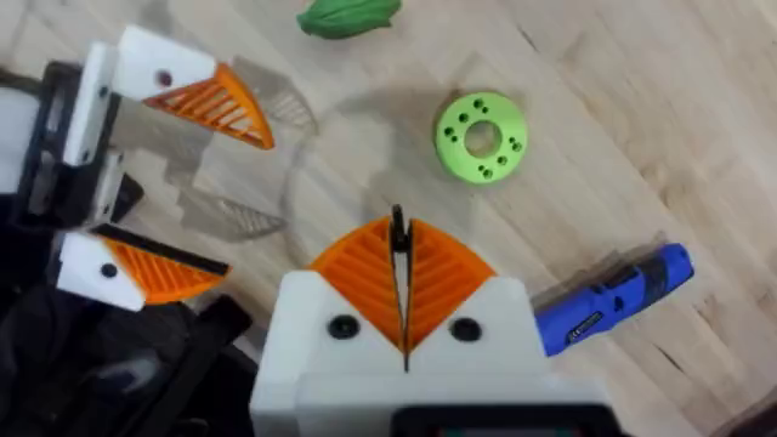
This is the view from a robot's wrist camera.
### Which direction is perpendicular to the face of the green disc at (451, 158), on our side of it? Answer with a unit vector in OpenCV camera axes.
(0.02, 0.24, -0.97)

